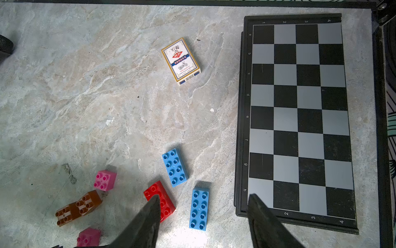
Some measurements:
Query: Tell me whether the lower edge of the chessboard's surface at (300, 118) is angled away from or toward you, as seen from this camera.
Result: toward
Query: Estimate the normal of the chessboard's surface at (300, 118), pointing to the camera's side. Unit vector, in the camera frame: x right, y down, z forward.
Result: (-0.14, -0.15, -0.98)
